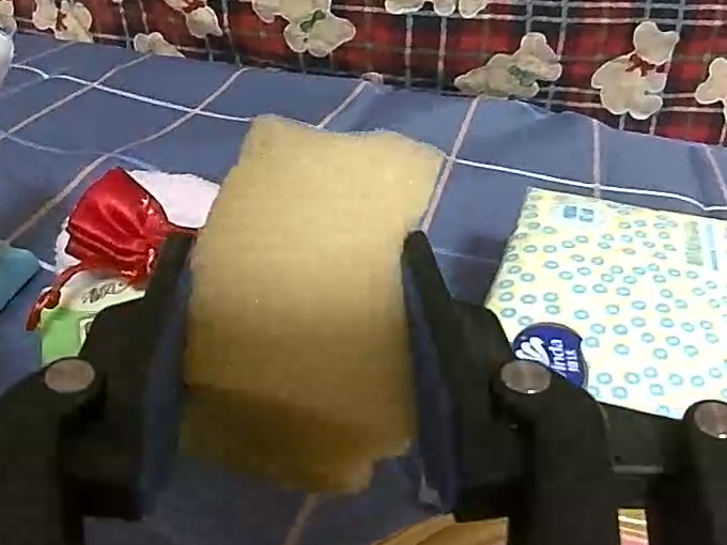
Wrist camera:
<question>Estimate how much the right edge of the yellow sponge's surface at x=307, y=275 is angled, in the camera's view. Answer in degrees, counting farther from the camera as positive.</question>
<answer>2</answer>
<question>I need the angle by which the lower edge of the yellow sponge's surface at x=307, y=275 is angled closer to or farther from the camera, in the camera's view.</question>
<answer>29 deg closer</answer>
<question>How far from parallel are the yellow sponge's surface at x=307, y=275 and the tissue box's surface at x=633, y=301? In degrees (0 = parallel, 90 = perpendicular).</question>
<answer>23 deg</answer>
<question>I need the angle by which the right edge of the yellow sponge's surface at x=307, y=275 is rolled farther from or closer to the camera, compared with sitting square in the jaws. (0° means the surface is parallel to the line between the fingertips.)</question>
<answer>0 deg</answer>
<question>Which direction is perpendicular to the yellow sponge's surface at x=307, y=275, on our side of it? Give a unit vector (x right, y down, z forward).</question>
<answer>[0.10, -0.48, -0.87]</answer>
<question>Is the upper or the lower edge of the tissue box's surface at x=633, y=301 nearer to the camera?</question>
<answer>lower</answer>
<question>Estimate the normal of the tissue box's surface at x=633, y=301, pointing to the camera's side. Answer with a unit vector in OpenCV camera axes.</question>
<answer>[0.06, -0.79, -0.62]</answer>
